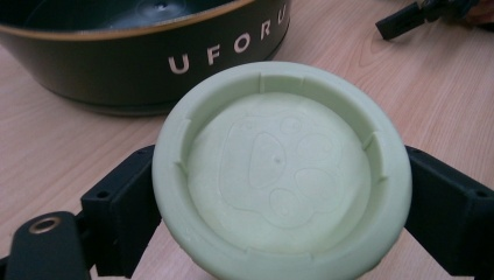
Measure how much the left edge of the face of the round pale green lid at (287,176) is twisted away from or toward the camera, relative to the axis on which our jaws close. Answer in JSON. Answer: {"direction": "none", "degrees": 0}
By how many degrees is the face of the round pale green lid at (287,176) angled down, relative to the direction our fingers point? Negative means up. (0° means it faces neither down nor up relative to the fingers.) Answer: -45
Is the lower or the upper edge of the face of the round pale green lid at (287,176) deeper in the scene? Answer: the upper edge
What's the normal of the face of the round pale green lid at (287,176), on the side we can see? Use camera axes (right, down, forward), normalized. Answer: x=0.00, y=-0.46, z=-0.89
